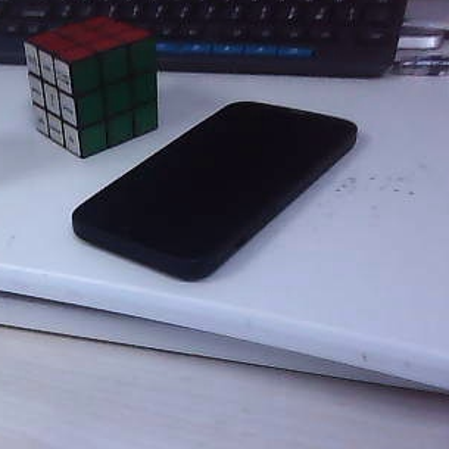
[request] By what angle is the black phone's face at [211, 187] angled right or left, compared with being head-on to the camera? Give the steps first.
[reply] Normal (right, down, forward): x=0.02, y=-0.83, z=-0.56
Result: 0°
